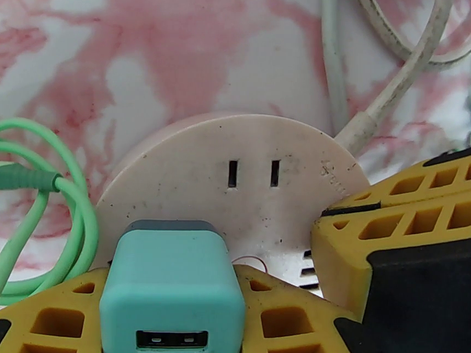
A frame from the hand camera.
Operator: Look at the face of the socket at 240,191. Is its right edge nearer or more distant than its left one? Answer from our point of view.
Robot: More distant.
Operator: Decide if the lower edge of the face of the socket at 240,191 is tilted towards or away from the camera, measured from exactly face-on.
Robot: Away from the camera.
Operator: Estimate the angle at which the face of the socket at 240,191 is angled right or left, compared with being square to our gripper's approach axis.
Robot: 0 degrees.
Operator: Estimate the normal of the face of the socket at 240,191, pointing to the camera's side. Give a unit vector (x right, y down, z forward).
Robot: (0.22, 0.23, -0.95)
